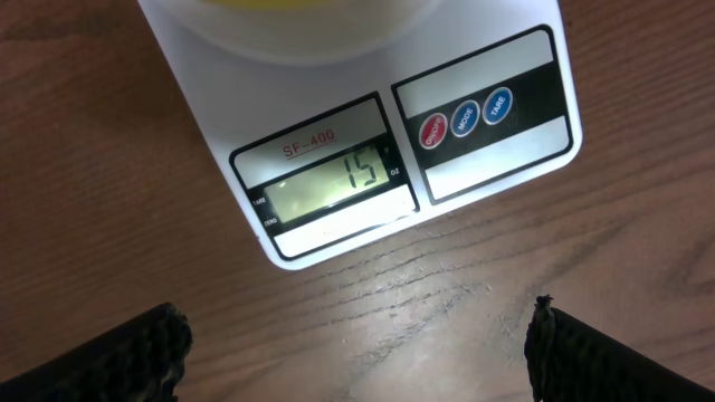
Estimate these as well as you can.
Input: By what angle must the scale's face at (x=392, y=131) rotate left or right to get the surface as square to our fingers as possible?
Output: Turn it 4 degrees left
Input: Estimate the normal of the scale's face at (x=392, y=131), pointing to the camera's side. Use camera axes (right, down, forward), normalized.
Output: [0.06, 0.31, -0.95]
